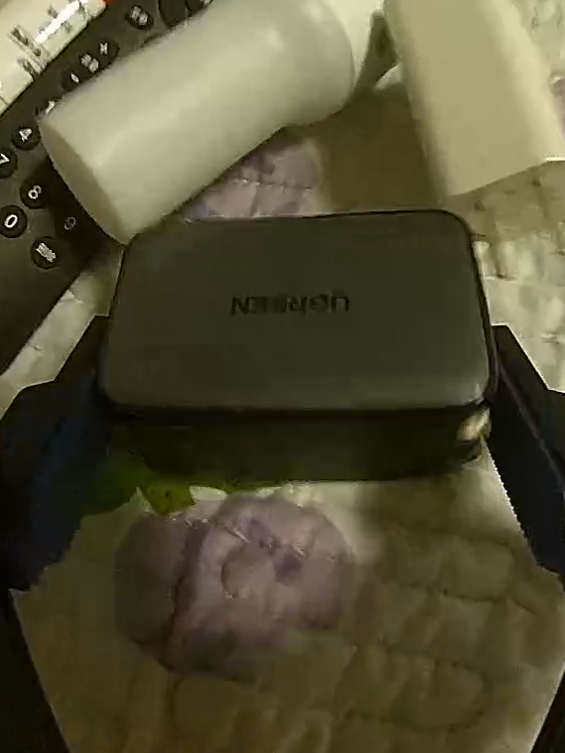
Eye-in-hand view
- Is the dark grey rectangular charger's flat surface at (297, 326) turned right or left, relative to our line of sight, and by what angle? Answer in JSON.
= {"direction": "left", "degrees": 8}
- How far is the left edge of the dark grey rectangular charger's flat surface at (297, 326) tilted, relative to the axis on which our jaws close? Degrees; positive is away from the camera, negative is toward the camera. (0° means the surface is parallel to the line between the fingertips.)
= 7
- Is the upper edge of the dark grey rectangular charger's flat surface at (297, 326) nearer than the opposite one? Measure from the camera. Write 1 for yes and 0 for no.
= 0
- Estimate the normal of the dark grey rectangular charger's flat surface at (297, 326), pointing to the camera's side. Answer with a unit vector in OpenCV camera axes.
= (-0.14, -0.36, -0.92)
